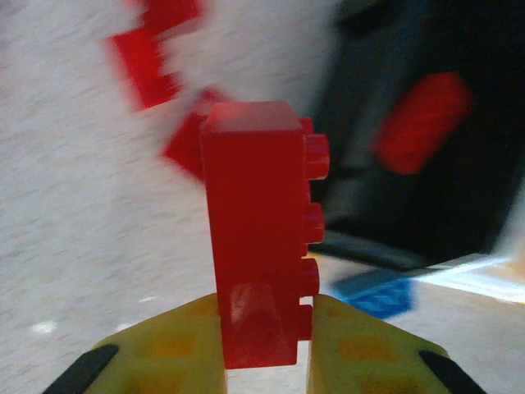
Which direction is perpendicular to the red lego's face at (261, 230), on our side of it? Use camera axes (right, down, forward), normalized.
(0.09, 0.38, -0.92)

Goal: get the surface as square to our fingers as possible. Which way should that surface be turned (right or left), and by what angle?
turn it 6° left

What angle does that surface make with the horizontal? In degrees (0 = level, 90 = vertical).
14°

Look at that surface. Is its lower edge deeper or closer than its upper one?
deeper

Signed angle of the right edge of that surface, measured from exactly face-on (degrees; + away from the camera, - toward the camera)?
6

